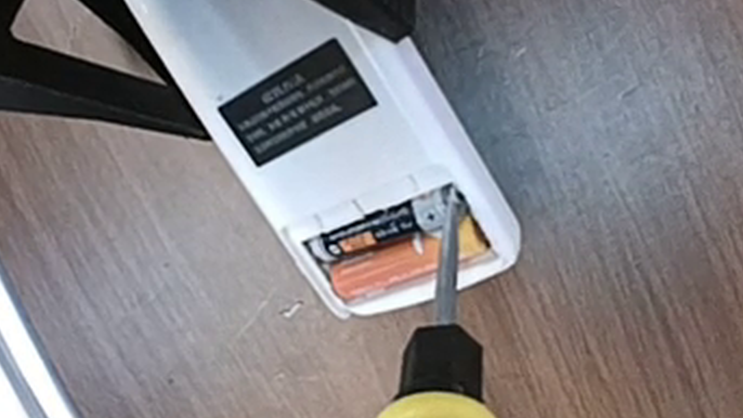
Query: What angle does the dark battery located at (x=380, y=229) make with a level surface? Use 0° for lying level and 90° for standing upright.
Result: 17 deg
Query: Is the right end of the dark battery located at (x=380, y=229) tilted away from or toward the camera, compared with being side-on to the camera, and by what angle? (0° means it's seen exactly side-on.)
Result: 28 deg toward
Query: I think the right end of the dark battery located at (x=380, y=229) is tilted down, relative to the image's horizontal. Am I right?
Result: No
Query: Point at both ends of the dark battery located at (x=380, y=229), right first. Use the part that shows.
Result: (x=450, y=205) and (x=310, y=253)
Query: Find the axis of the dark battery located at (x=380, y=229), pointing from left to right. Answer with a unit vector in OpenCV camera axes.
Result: [0.84, -0.30, -0.46]
